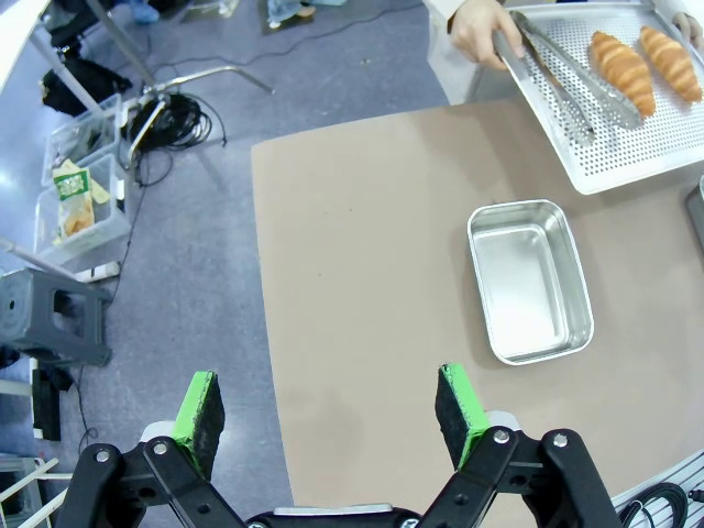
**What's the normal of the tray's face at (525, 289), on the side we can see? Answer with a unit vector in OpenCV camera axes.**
[-0.12, -0.28, -0.95]

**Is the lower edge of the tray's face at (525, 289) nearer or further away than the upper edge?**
Nearer.

